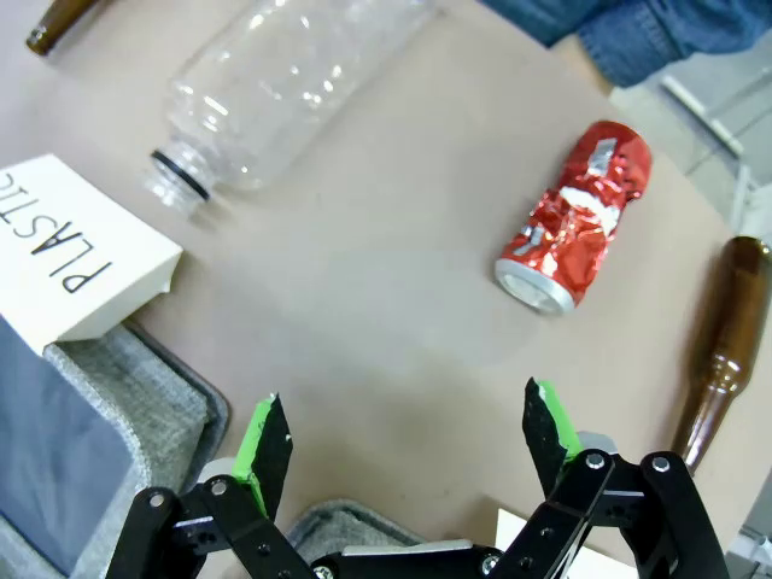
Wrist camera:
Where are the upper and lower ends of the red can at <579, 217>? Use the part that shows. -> <632, 130> and <522, 302>
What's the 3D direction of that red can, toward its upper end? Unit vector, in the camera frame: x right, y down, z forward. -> x=0.62, y=-0.77, z=0.14
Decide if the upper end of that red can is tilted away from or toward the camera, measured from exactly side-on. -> away
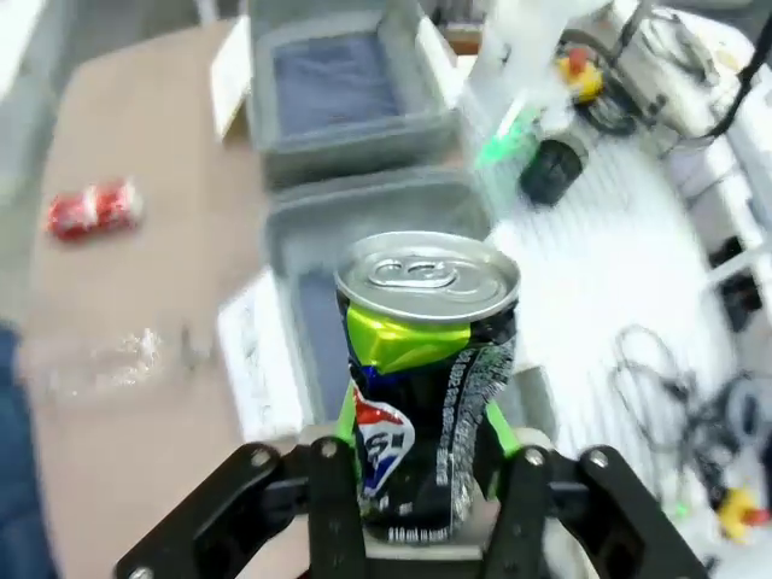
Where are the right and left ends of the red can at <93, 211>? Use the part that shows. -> <141, 200> and <46, 223>
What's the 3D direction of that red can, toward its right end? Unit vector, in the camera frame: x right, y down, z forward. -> x=0.97, y=-0.15, z=0.20
